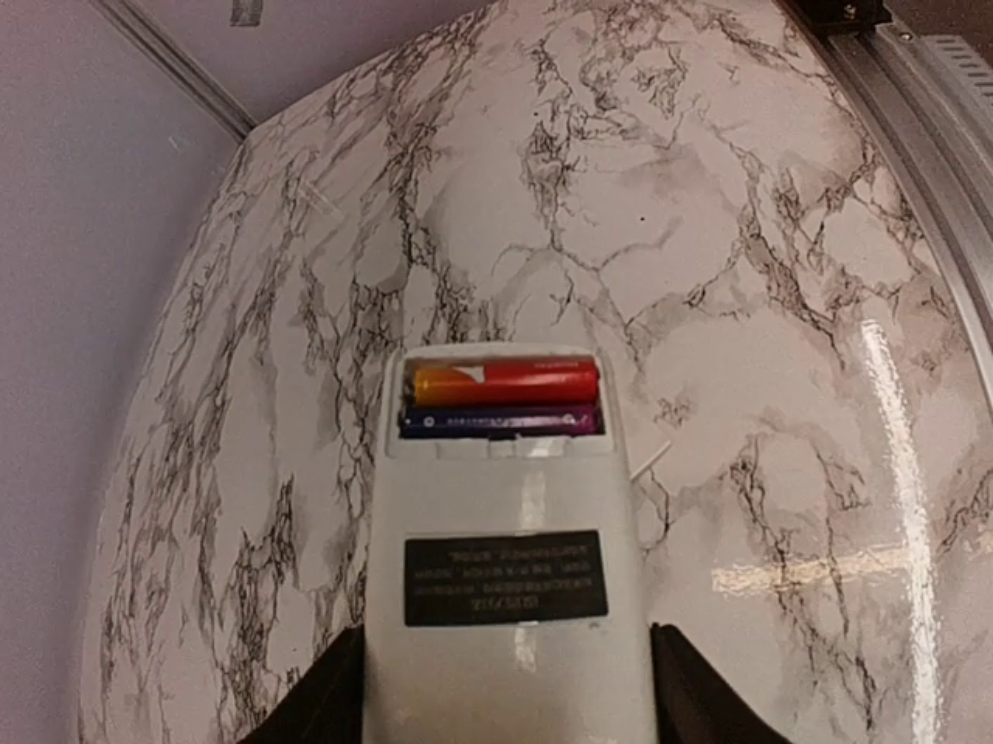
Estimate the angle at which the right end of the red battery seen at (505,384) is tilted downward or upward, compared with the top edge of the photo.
5° up
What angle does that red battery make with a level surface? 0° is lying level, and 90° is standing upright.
27°
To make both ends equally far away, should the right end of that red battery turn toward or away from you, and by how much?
turn it 4° toward me
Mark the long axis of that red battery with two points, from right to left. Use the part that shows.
(598,376) and (412,392)
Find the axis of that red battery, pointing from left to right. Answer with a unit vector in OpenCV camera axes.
[0.99, -0.09, 0.05]
